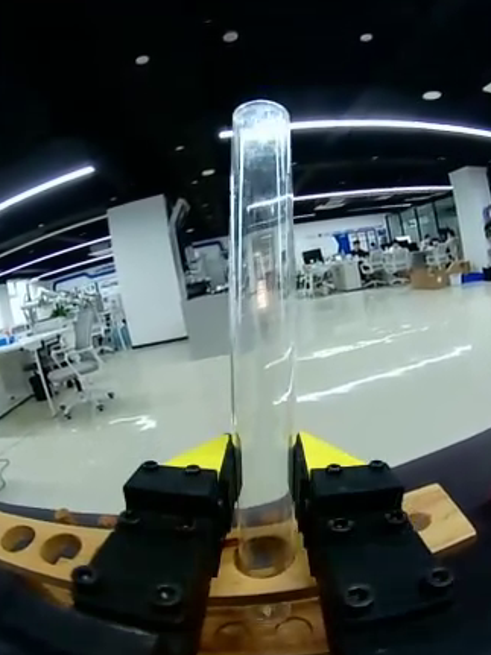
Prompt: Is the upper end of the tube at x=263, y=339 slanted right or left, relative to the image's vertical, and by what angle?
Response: 0°

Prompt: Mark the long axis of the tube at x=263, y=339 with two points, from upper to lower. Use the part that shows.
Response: x=263, y=101 and x=266, y=576

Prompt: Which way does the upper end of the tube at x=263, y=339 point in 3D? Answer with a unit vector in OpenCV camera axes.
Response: [-0.01, -1.00, -0.04]

